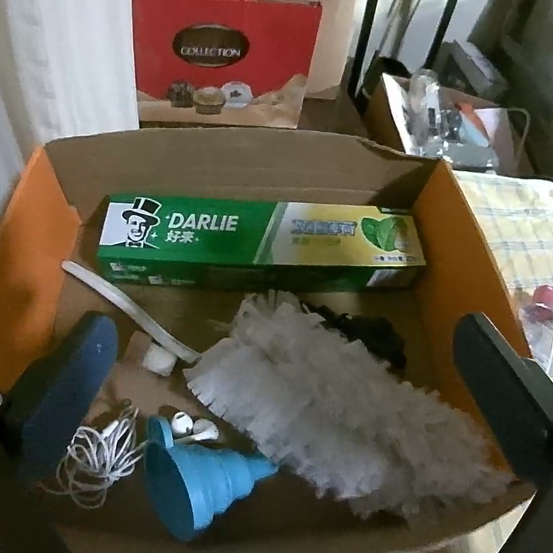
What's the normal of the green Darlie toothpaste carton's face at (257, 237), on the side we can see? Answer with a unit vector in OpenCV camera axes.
[0.13, -0.47, -0.87]
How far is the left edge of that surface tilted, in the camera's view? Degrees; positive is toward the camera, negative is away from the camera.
6
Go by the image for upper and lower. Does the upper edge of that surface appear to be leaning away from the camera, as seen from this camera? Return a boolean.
true
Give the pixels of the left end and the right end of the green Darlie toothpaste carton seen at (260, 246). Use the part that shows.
(97, 237) and (424, 251)
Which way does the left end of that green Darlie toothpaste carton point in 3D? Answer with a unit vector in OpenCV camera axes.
[-0.99, -0.03, -0.13]
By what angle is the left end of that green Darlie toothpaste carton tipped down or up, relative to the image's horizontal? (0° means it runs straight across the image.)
up by 3 degrees
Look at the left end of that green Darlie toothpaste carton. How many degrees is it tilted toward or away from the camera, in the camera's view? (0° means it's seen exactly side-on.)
toward the camera by 6 degrees
